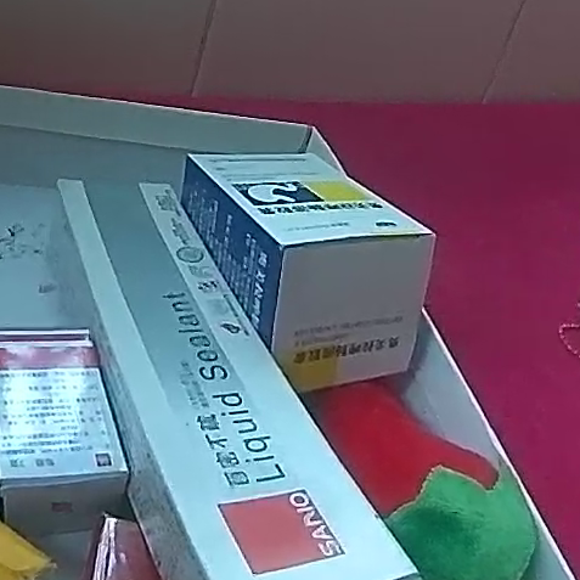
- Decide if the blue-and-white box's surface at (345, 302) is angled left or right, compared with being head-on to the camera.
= right
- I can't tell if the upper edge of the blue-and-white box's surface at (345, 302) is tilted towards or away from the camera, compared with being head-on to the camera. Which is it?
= towards
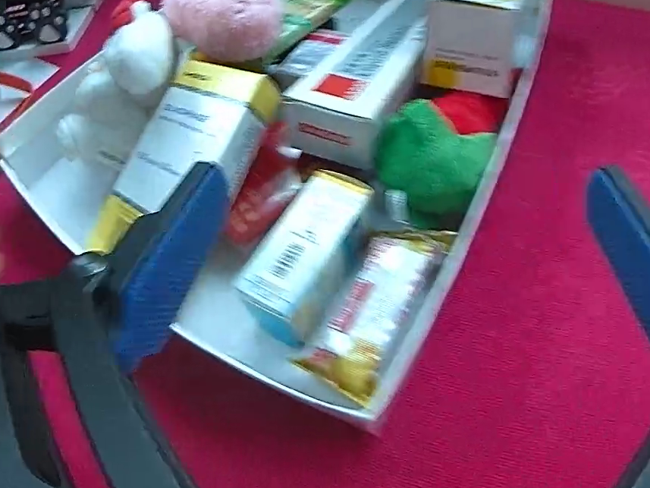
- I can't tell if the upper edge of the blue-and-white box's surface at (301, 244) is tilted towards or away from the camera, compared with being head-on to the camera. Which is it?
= away
